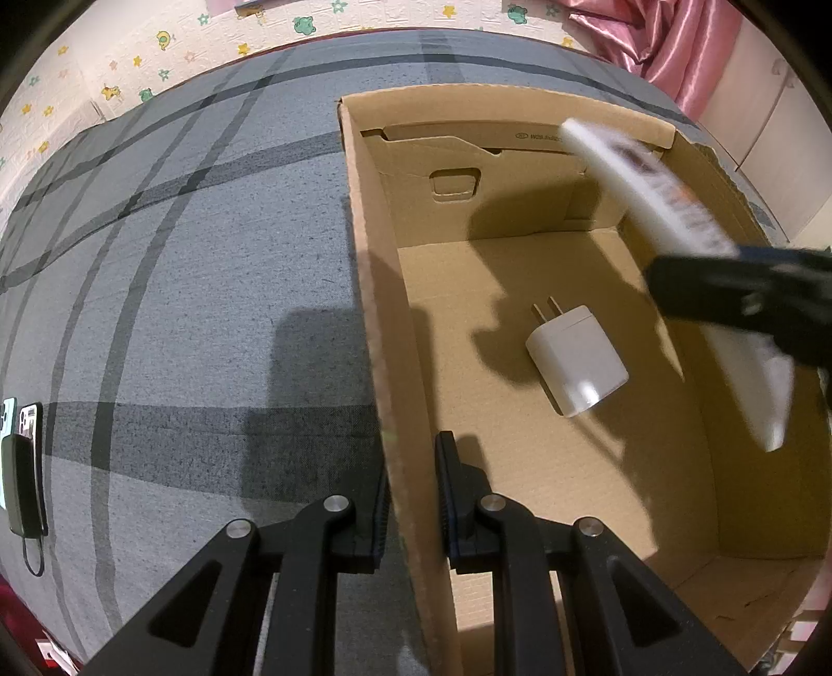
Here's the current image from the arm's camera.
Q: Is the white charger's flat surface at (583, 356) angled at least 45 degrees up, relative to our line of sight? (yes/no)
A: no
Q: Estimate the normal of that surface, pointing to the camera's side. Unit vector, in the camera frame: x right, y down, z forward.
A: x=-0.03, y=-0.38, z=-0.92
